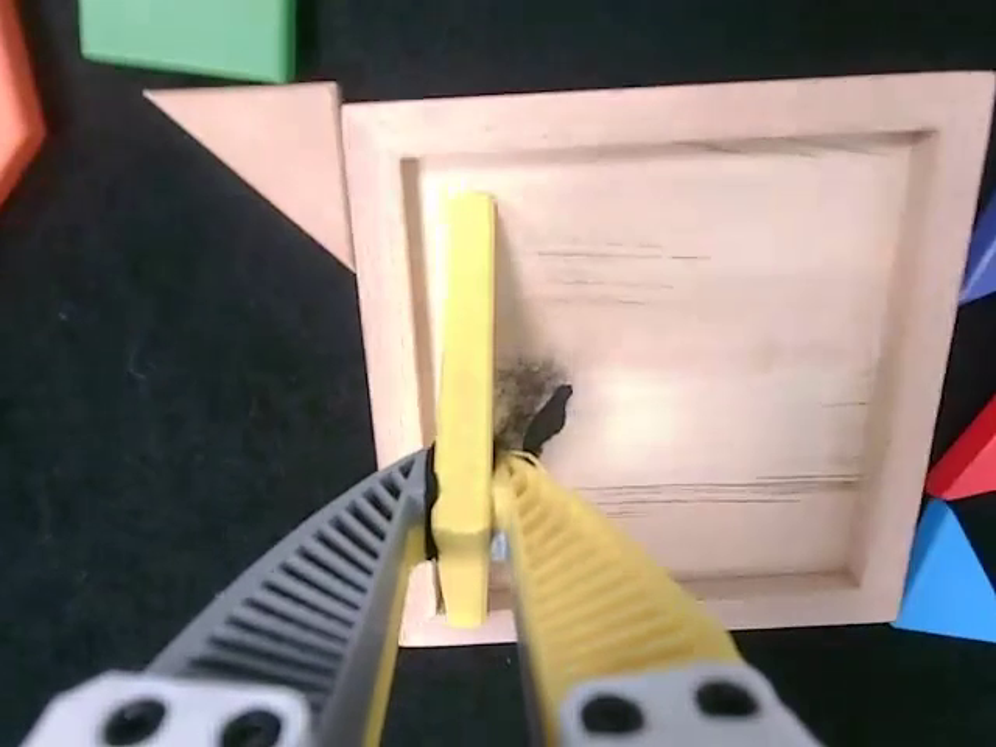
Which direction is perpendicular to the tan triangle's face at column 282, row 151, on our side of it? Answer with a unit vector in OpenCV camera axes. x=-0.05, y=0.41, z=-0.91
